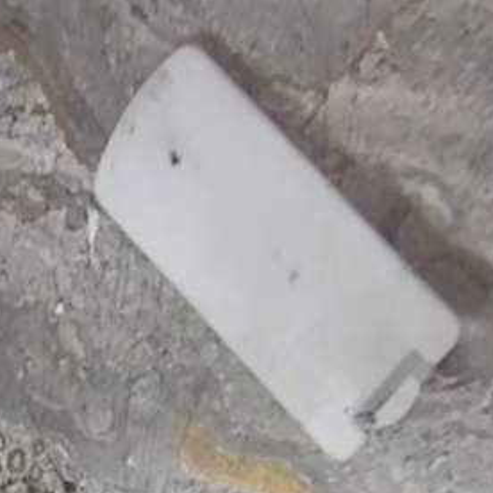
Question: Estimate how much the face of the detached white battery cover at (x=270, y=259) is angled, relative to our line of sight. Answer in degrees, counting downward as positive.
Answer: -5

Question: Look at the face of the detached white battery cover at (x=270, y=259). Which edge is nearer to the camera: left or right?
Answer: The right edge.

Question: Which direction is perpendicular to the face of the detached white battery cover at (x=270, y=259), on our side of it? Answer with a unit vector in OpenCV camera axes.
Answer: x=-0.37, y=-0.08, z=-0.93

